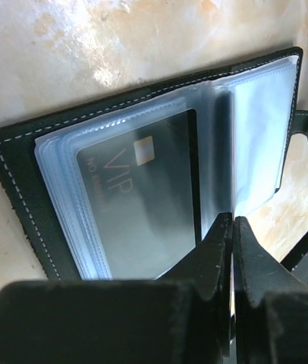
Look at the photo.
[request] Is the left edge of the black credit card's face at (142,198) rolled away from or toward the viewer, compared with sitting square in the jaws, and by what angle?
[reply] Toward by 46 degrees
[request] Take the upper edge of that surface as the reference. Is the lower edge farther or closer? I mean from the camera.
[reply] Farther
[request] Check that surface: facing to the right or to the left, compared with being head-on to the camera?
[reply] Right
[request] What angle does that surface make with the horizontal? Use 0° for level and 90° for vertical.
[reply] 1 degree
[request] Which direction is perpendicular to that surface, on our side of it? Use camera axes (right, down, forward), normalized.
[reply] (0.58, 0.41, -0.71)
